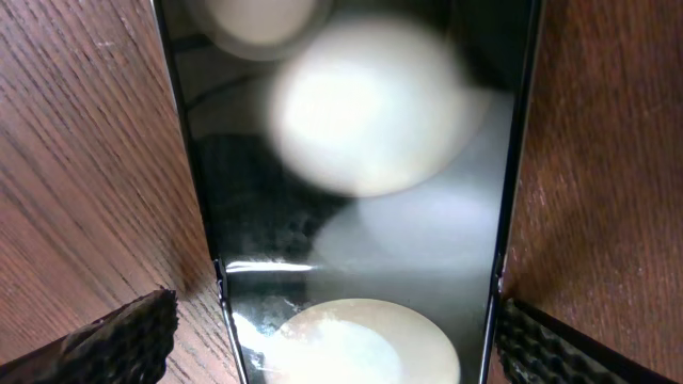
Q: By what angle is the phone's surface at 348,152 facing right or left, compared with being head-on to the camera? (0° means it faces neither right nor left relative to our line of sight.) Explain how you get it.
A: Normal (right, down, forward): x=-0.05, y=0.39, z=-0.92
Result: 2 deg left
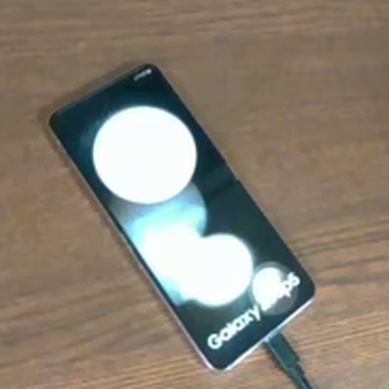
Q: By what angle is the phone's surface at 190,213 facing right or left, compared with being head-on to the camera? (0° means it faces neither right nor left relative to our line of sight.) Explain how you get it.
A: Normal (right, down, forward): x=0.15, y=-0.28, z=-0.95
Result: 8 deg right
